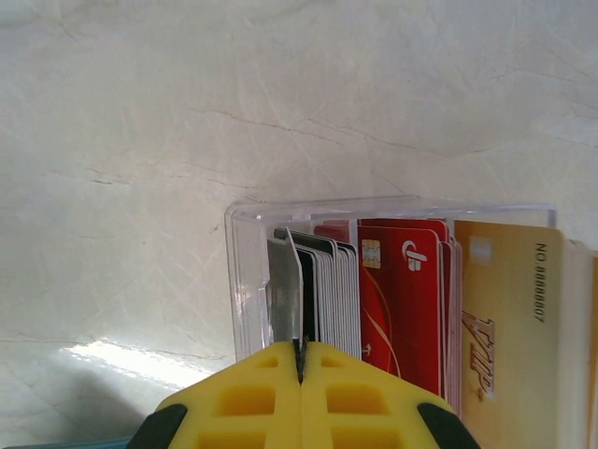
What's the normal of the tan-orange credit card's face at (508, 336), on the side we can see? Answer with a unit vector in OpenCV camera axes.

x=-0.87, y=0.09, z=-0.48

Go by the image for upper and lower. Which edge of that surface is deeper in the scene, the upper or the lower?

lower

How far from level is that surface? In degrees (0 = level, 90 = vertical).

66 deg

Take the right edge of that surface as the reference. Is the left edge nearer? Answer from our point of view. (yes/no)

no

